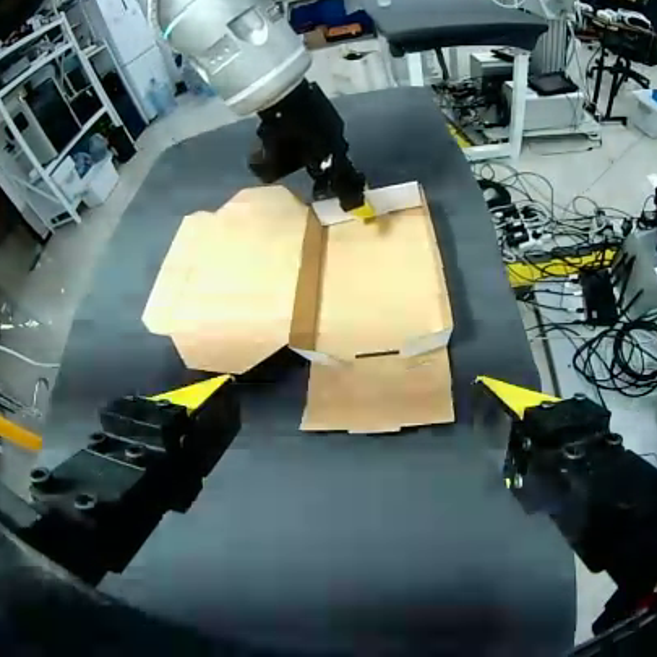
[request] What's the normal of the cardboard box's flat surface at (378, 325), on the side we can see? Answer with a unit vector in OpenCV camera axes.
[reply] [-0.26, -0.45, -0.86]
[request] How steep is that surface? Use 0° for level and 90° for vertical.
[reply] 0°
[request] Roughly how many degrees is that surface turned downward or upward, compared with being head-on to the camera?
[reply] Upward by 27°
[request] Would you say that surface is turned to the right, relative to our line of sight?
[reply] No
